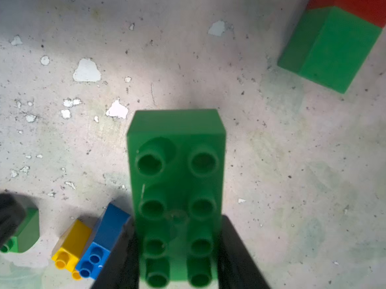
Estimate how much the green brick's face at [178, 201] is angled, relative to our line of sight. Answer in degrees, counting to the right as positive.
0

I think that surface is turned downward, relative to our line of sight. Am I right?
yes

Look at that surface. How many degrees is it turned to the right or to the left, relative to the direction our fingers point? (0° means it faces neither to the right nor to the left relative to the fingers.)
0°

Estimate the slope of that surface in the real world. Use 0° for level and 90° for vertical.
1°

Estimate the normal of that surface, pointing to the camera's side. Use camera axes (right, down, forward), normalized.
[0.07, 0.44, -0.89]

